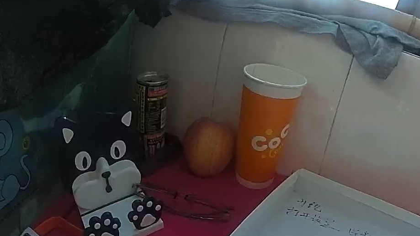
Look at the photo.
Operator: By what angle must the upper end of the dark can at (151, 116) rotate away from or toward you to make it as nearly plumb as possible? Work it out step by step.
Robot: Ends: upper (152, 71); lower (154, 161)
Axis, lower to upper (right, down, forward): x=0.03, y=-0.92, z=-0.39
Up: x=0.07, y=-0.91, z=-0.41
Result: turn it toward me by 2 deg
